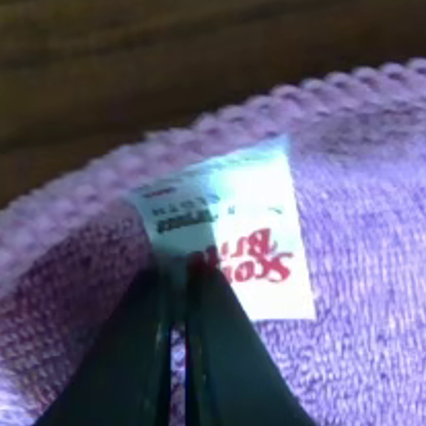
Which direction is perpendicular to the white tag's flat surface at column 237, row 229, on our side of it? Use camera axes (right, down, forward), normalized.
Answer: [0.20, 0.50, -0.84]
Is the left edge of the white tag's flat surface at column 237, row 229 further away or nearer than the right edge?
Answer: nearer
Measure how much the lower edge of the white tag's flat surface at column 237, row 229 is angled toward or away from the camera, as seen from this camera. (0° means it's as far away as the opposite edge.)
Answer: away from the camera by 32 degrees
